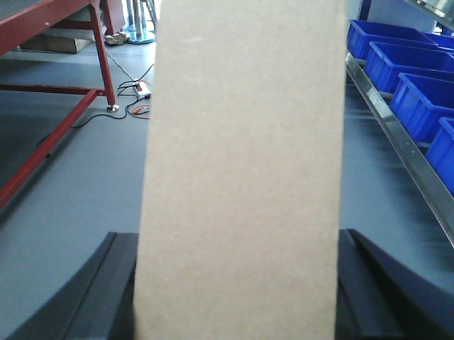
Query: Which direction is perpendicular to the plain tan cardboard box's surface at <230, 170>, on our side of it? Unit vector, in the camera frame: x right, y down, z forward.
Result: x=-0.01, y=-0.06, z=-1.00
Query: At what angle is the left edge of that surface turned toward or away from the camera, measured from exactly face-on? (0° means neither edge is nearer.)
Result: 0 degrees
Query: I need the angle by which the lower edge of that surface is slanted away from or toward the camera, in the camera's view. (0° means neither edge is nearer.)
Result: 3 degrees toward the camera
